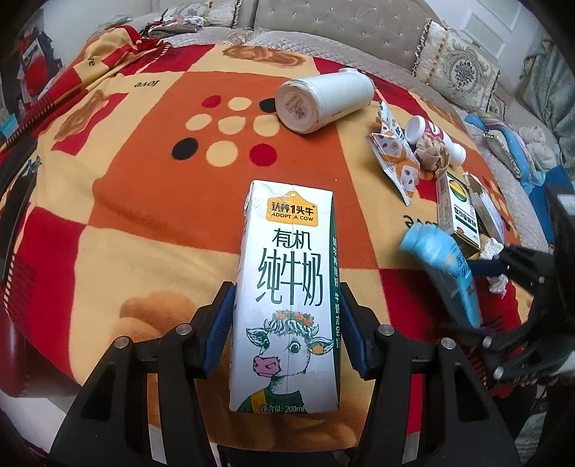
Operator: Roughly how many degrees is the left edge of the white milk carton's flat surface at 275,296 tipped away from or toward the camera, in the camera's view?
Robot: Toward by 7°.
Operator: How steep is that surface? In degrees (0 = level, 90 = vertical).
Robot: 1°.
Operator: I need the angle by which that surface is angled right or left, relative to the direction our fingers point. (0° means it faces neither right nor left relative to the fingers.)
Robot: Right by 12°.
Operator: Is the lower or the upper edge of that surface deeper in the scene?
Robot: Upper.
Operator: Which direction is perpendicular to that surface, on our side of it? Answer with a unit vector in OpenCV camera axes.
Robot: x=0.18, y=-0.44, z=-0.88
